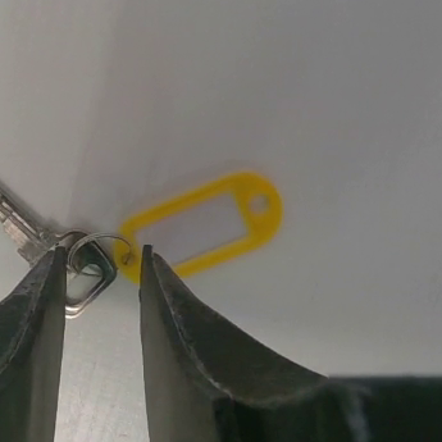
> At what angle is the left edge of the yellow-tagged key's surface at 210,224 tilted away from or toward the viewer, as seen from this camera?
toward the viewer by 8 deg
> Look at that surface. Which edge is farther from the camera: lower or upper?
the lower edge
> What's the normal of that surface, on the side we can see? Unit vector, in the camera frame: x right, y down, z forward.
x=0.15, y=0.19, z=-0.97
